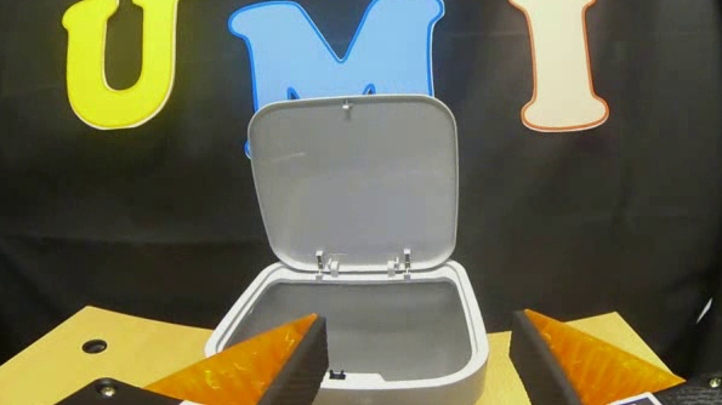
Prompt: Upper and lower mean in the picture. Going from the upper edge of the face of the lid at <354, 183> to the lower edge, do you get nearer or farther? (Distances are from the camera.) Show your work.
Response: Normal (right, down, forward): [-0.03, 0.35, -0.93]
Result: Farther.

